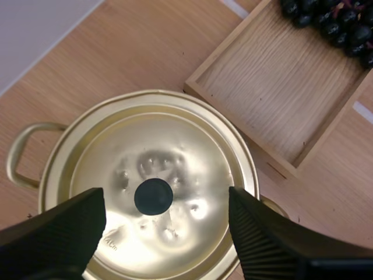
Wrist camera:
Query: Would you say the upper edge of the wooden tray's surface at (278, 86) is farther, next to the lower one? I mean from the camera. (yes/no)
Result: yes
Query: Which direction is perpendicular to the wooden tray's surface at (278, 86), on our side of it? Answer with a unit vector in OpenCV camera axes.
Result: (0.07, -0.13, -0.99)
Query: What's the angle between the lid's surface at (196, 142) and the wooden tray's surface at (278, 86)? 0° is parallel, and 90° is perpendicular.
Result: 3°
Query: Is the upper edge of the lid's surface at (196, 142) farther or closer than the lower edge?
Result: farther
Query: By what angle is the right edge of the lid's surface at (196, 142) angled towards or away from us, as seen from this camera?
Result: away from us by 8°
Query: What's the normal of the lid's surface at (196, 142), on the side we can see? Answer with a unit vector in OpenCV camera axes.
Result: (0.10, -0.16, -0.98)
